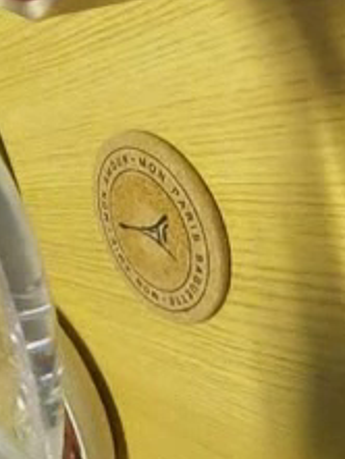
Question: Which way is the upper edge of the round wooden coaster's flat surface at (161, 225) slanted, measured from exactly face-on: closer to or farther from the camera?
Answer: Closer.

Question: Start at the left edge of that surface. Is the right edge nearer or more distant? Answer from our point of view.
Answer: Nearer.

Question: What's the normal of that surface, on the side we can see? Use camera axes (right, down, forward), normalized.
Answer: x=-0.80, y=0.24, z=-0.55

